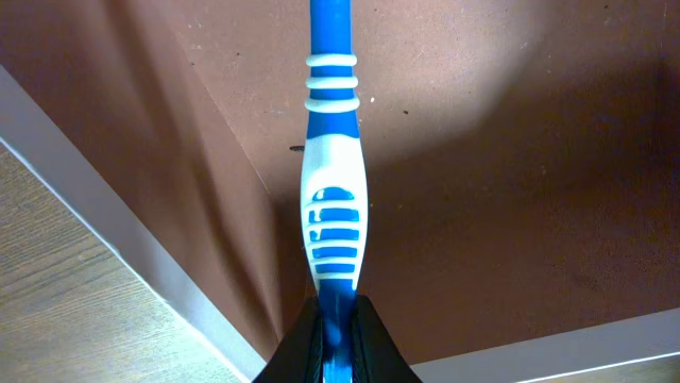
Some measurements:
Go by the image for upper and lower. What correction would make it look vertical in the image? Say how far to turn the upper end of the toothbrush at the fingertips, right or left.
turn it right by 1 deg
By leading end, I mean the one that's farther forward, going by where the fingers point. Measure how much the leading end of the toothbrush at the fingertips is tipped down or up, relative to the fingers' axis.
up by 75 deg
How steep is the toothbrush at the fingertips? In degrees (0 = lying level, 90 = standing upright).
22 deg
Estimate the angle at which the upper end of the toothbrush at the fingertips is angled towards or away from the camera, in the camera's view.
towards the camera by 15 deg
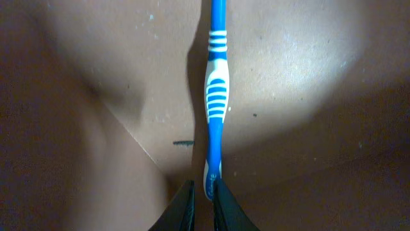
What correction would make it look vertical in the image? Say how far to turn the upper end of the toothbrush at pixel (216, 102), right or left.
turn it left by 1 deg
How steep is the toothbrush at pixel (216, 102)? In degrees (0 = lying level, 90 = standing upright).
9 deg
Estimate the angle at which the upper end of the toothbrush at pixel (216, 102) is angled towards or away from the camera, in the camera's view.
towards the camera by 25 deg
